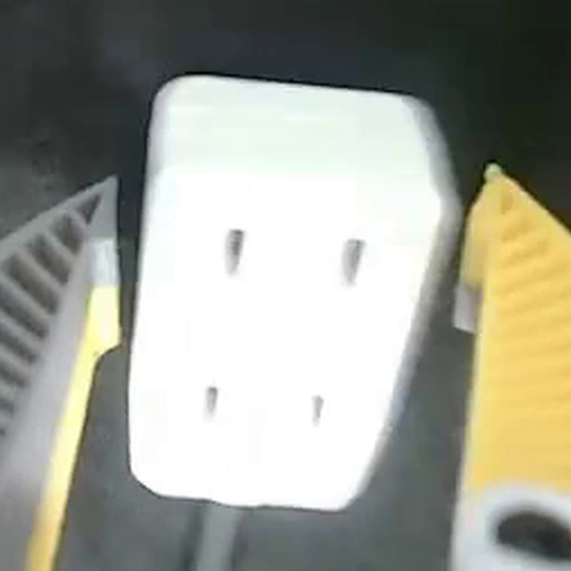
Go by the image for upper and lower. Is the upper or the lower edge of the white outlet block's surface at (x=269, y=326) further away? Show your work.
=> Normal (right, down, forward): (0.07, 0.64, -0.77)
Result: lower
